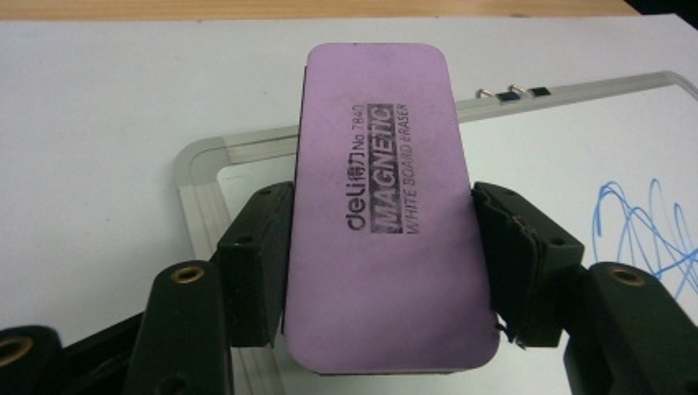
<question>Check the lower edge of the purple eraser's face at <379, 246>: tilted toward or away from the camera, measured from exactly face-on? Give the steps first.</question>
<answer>Normal (right, down, forward): (0.05, -0.42, -0.91)
Result: toward the camera</answer>
